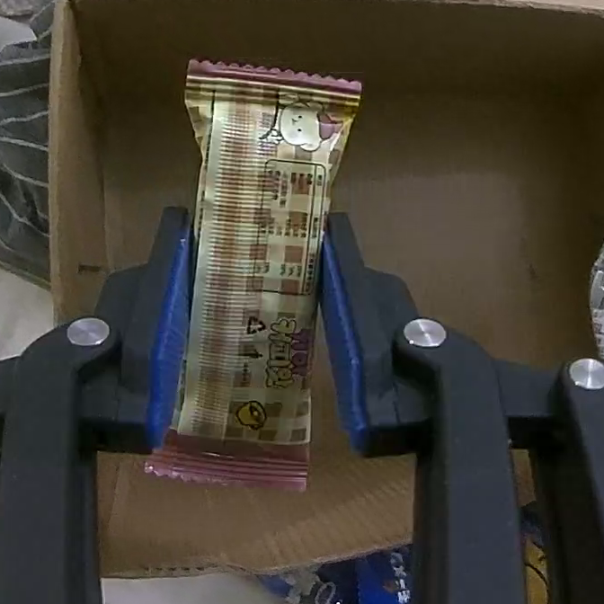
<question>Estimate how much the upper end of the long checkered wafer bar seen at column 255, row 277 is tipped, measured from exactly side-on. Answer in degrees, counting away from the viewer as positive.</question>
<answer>-4</answer>
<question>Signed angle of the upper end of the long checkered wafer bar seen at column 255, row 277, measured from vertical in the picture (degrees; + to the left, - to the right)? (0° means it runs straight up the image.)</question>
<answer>-5</answer>
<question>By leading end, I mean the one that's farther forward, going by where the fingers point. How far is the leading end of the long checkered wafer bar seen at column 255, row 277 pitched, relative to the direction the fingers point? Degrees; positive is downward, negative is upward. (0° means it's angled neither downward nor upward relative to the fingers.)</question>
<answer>-59</answer>
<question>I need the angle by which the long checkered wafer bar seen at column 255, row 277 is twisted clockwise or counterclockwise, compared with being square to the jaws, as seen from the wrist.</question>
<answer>CW by 5°</answer>
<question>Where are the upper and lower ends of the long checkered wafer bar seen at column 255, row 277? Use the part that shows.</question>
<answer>column 271, row 65 and column 238, row 485</answer>
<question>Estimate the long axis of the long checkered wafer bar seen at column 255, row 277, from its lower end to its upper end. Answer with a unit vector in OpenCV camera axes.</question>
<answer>(0.07, -0.99, -0.10)</answer>
